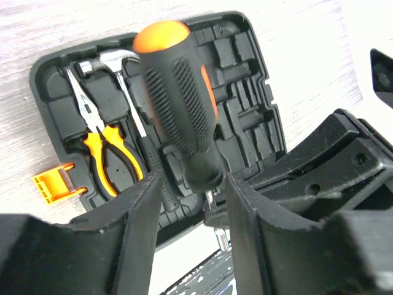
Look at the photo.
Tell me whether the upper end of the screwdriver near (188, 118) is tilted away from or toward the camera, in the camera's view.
toward
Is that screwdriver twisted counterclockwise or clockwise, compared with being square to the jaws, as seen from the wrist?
counterclockwise
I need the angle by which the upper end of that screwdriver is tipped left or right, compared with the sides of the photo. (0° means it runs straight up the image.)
16 degrees left
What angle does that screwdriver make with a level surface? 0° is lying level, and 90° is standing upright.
29 degrees
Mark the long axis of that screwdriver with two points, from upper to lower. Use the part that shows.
(160, 21) and (213, 207)
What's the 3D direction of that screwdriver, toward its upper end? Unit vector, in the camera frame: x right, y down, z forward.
x=-0.20, y=-0.71, z=-0.68
